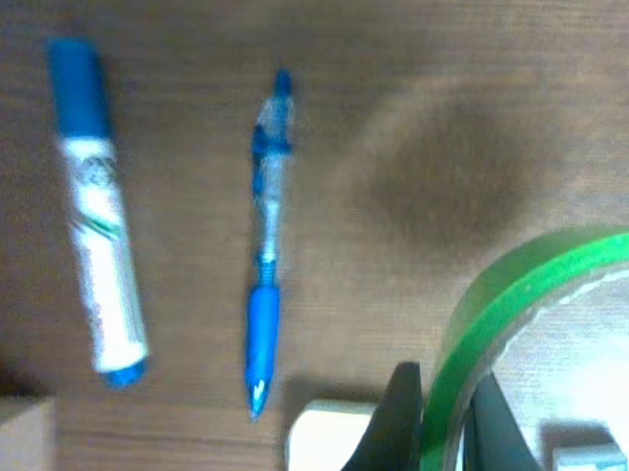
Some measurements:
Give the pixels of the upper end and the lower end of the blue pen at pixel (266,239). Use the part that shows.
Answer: (276,68) and (258,419)
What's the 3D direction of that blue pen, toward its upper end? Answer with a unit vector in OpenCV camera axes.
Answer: x=0.05, y=-0.99, z=-0.10
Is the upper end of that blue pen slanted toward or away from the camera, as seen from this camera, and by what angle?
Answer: toward by 7 deg
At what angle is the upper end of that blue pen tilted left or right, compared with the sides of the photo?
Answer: right by 3 deg
